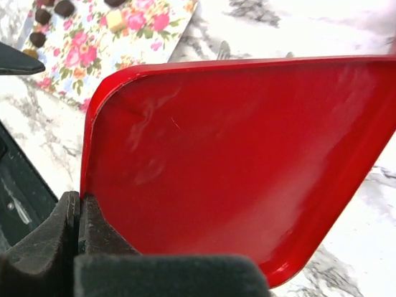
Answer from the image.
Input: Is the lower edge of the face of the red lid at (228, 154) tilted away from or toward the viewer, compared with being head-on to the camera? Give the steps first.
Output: Normal (right, down, forward): (0.54, 0.51, -0.67)
Result: Away from the viewer
